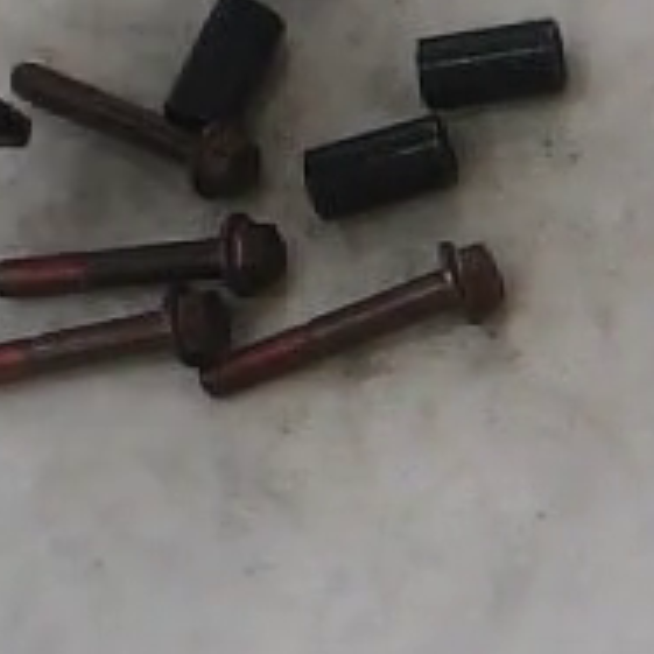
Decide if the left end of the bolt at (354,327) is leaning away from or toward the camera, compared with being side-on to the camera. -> Away from the camera.
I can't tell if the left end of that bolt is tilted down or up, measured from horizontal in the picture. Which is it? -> Down.
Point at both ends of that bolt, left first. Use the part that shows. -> (204,385) and (500,270)
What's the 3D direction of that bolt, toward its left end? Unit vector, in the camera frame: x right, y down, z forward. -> [-0.89, 0.35, 0.30]
